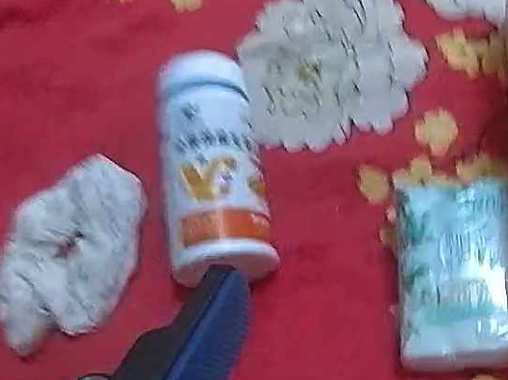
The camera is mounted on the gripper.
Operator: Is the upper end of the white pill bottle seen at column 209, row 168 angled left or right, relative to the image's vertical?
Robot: left
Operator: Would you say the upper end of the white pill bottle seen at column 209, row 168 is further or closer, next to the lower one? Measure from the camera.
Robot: further
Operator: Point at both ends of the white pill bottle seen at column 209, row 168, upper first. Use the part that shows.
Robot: column 192, row 51 and column 232, row 283
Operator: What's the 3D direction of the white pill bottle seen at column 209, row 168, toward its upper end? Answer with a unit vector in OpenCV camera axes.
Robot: x=-0.19, y=-0.87, z=0.45
